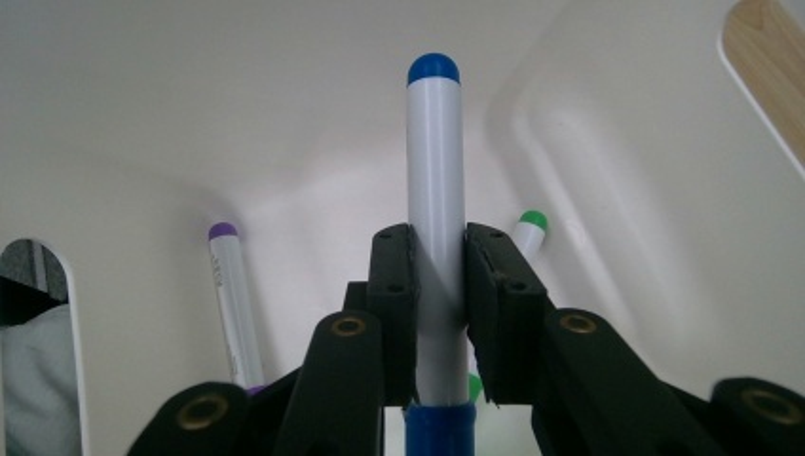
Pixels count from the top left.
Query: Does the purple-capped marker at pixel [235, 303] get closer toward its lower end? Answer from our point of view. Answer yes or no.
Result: yes
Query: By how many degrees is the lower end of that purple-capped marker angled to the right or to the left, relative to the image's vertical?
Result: 10° right
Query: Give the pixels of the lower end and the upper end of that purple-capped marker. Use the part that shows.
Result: [251, 388] and [221, 222]
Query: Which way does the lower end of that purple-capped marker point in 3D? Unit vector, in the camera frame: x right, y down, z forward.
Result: (0.28, 0.92, -0.26)
